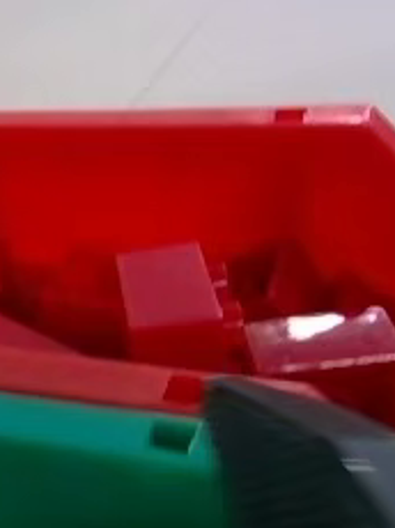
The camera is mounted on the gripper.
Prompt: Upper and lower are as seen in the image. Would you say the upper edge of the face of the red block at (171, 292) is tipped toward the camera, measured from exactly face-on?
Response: No

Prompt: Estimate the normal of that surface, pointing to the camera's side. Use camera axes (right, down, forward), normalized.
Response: (-0.09, -0.87, -0.49)

